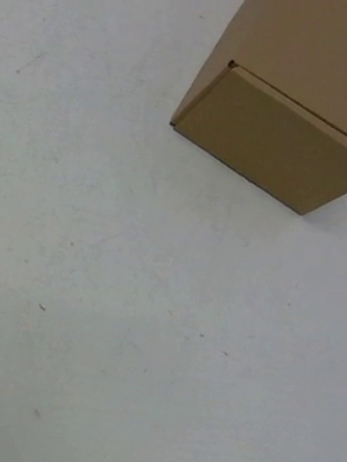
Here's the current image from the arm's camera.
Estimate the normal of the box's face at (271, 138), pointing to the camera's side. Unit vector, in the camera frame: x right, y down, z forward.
x=-0.26, y=0.67, z=-0.69
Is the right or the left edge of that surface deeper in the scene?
Left.
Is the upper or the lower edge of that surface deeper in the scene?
Lower.
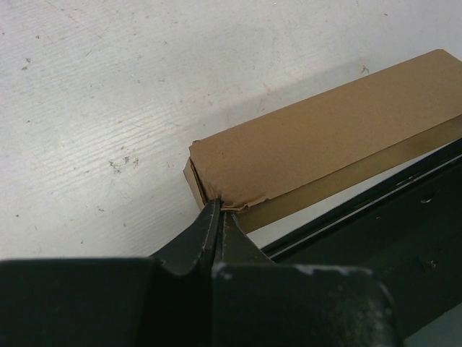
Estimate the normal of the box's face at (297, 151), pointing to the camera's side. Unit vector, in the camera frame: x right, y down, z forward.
x=0.02, y=-0.50, z=-0.87
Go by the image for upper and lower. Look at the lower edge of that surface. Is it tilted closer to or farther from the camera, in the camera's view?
Closer.
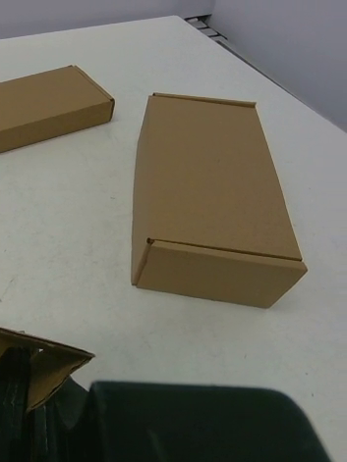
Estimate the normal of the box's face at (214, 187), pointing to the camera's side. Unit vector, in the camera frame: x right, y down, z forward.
x=0.24, y=-0.66, z=-0.72
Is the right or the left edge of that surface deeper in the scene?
Right.
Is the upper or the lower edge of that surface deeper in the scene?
Upper.
